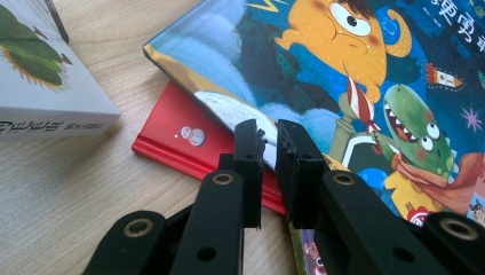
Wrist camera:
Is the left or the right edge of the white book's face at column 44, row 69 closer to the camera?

left

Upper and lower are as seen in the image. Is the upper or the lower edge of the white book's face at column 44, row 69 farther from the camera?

upper

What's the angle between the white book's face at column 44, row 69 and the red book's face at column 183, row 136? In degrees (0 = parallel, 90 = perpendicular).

64 deg

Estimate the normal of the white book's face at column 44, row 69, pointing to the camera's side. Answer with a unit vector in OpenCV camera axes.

[0.79, -0.61, -0.06]

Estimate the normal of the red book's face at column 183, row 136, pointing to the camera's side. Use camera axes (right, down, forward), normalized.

[0.31, -0.22, -0.93]

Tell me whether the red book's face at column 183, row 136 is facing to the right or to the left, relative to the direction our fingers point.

right

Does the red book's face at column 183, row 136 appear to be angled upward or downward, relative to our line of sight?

up

